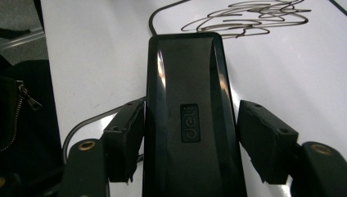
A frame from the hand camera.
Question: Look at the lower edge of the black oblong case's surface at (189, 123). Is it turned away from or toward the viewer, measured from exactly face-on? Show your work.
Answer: Normal (right, down, forward): [-0.07, -0.41, -0.91]
Result: toward

